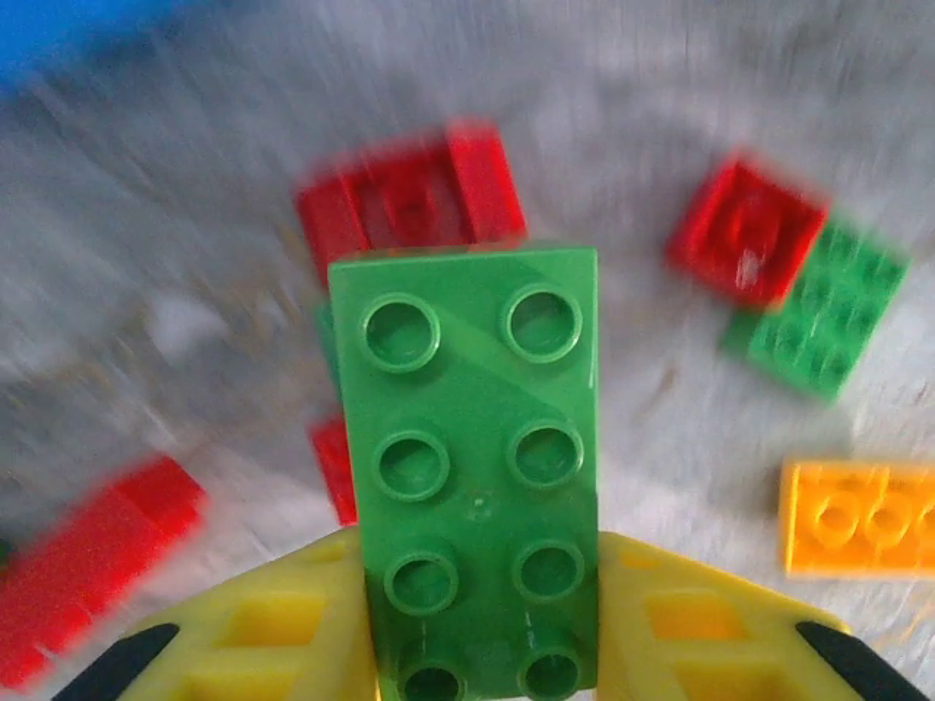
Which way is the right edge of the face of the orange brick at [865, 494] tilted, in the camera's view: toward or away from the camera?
away from the camera
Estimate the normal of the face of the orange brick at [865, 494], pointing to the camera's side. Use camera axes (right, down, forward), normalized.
(0.08, 0.05, -1.00)
